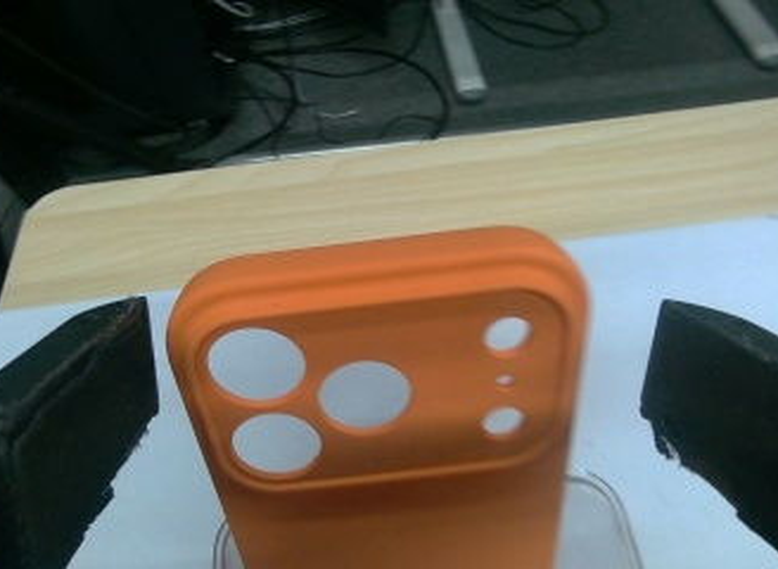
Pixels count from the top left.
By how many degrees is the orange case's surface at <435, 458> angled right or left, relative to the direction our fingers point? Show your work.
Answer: Normal (right, down, forward): [0.11, 0.47, -0.88]
Fingers: [-0.06, -0.32, 0.95]
Result: Right by 3 degrees.
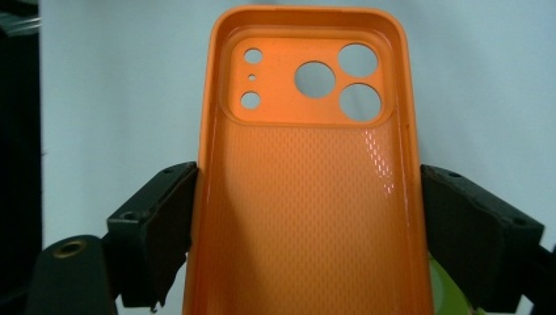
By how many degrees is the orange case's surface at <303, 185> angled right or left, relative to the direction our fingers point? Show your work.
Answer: Normal (right, down, forward): [-0.02, -0.21, -0.98]
Fingers: [-0.01, -0.29, 0.96]
Result: Left by 2 degrees.
